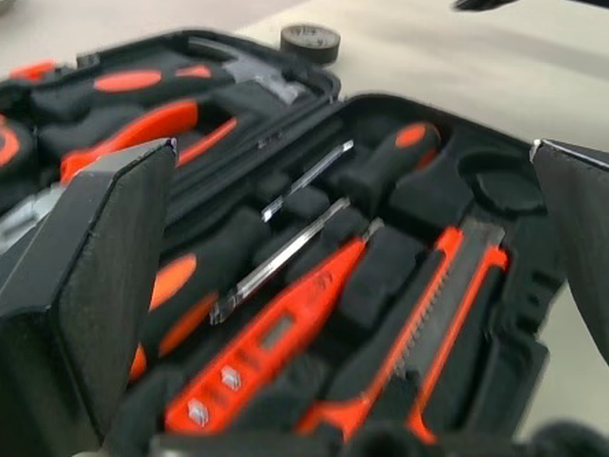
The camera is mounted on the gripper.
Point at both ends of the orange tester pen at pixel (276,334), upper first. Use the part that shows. (365,242) and (176,438)
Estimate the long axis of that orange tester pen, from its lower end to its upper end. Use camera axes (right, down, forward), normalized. [0.56, -0.47, 0.68]
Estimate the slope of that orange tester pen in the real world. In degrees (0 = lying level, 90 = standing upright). 2°
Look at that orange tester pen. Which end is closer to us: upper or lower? lower
